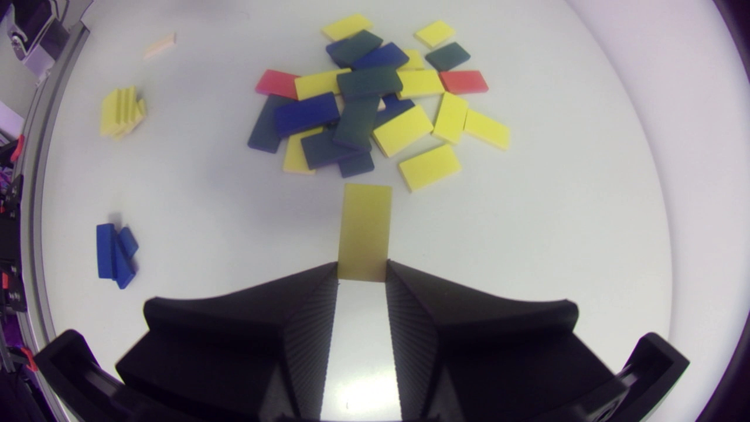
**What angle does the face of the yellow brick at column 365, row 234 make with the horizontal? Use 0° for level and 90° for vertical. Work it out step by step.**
Normal (right, down, forward): x=0.04, y=-0.13, z=-0.99
Up: x=0.14, y=-0.17, z=-0.98
Result: 6 degrees

